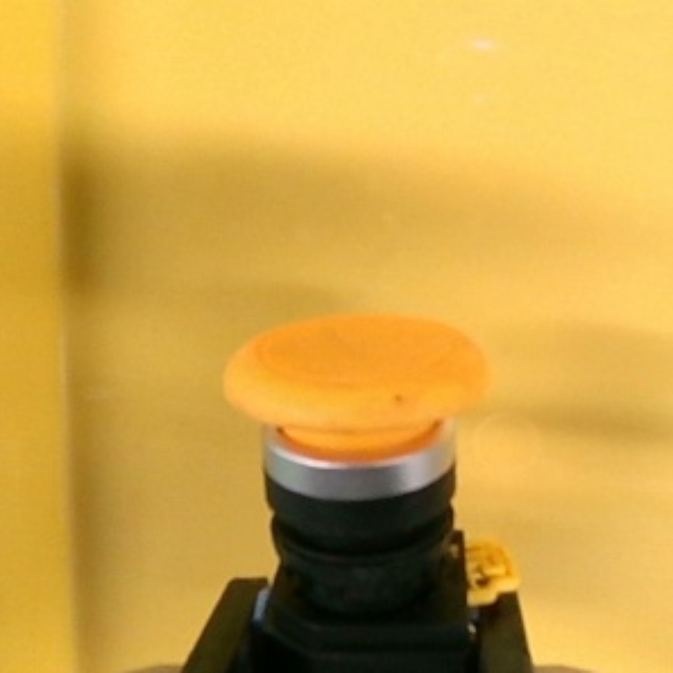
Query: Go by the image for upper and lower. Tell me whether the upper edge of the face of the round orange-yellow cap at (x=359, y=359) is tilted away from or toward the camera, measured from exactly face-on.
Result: away from the camera
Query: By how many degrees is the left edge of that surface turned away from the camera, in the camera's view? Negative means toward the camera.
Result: 3
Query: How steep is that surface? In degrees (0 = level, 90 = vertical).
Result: 86 degrees
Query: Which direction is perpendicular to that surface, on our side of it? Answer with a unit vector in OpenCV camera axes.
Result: (-0.03, -0.91, -0.42)
